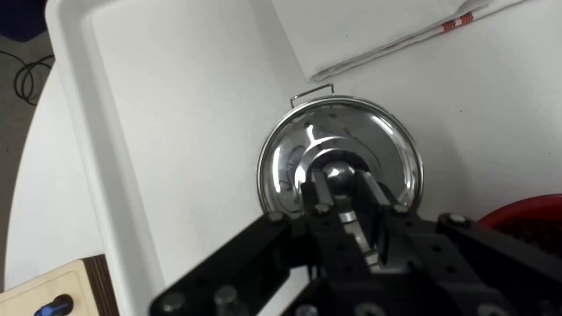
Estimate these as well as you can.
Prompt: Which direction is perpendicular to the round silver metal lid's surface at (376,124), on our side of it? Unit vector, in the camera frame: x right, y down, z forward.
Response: [-0.11, -0.14, -0.98]

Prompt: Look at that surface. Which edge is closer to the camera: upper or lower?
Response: The lower edge

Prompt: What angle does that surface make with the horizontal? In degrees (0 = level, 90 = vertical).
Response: 2 deg

